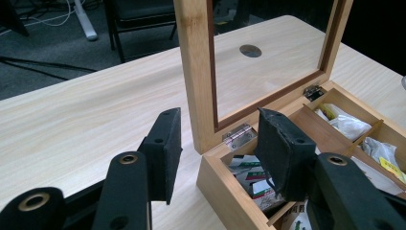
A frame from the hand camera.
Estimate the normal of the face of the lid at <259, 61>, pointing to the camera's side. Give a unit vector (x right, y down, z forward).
(0.58, 0.42, -0.69)
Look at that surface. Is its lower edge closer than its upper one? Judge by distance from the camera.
No.
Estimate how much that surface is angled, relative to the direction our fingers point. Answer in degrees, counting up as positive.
-14
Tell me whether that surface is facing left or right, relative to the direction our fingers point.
Right.
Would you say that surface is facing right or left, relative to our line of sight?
Right.
